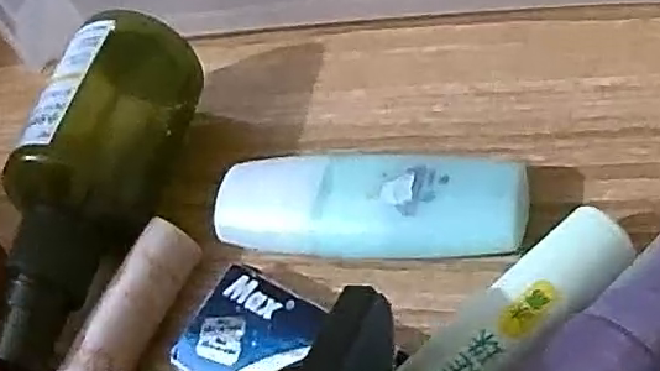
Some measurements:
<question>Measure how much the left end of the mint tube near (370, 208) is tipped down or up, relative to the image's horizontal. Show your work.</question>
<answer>Ends: left (211, 209); right (529, 204)
Result: Down by 1 degree</answer>
